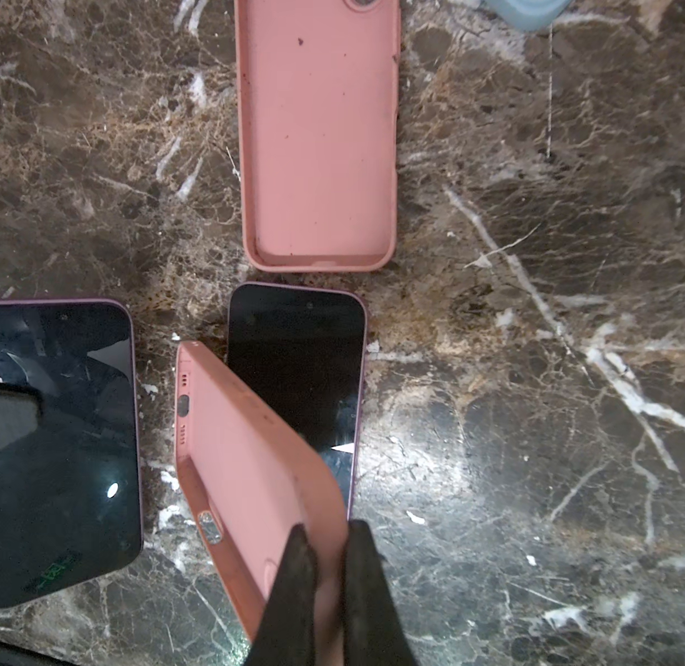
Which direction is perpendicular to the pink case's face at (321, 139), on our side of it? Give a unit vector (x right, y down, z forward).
(-0.18, 0.15, -0.97)
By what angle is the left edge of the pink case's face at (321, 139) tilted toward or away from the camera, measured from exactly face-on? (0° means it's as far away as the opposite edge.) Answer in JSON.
{"direction": "away", "degrees": 14}
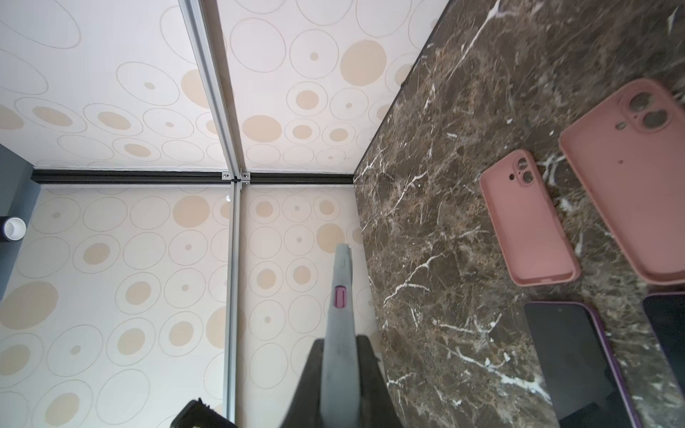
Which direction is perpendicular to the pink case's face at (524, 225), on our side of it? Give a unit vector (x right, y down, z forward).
(-0.96, 0.04, -0.26)
